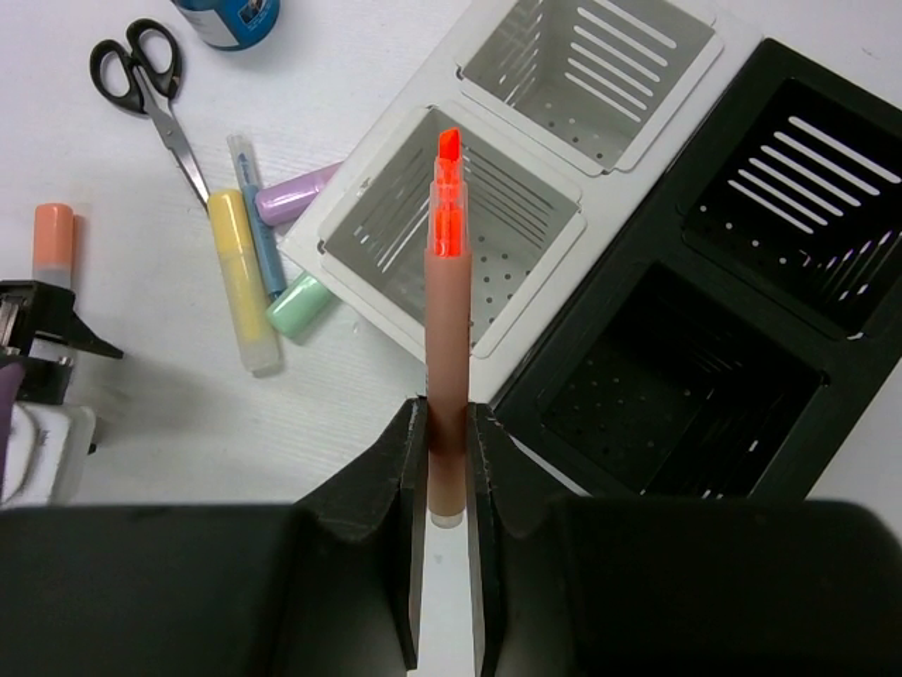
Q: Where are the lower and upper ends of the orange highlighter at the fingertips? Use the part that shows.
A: (446, 526) and (447, 129)
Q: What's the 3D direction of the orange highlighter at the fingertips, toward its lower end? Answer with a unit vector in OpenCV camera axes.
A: (0.00, 0.94, 0.35)
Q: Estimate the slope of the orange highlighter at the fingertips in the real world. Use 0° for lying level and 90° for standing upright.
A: 28°
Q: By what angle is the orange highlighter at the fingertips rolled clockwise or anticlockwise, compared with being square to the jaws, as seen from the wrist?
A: clockwise by 1°
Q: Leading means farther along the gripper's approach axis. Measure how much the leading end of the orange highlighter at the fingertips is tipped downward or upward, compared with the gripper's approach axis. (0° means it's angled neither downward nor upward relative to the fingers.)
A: upward by 61°
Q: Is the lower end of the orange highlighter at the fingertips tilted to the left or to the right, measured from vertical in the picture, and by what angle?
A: 0°
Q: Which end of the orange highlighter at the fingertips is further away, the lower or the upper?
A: the lower end
